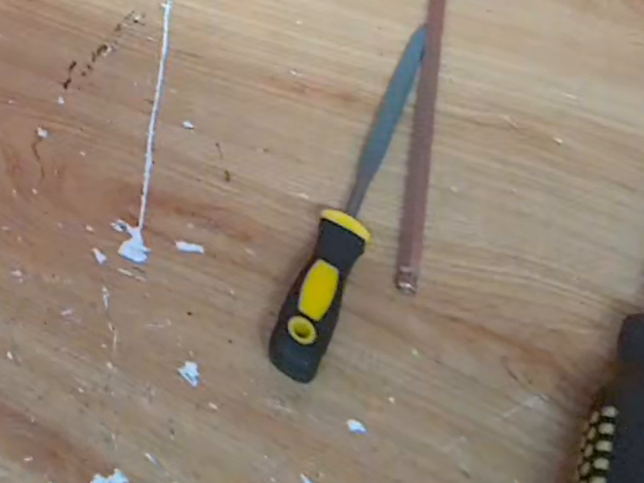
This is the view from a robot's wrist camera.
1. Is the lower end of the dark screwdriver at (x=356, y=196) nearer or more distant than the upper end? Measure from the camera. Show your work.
Ends: lower (x=285, y=374); upper (x=423, y=27)
Axis, upper to lower (right, down, forward): [-0.35, 0.69, -0.64]
Result: nearer
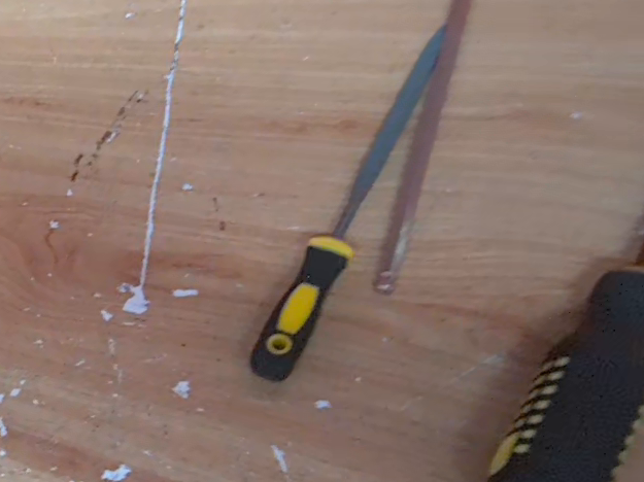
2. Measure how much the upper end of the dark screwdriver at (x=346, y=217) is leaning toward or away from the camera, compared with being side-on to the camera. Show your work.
Ends: upper (x=443, y=27); lower (x=263, y=378)
Axis, lower to upper (right, down, forward): [0.32, -0.74, 0.59]
Result: 40° away
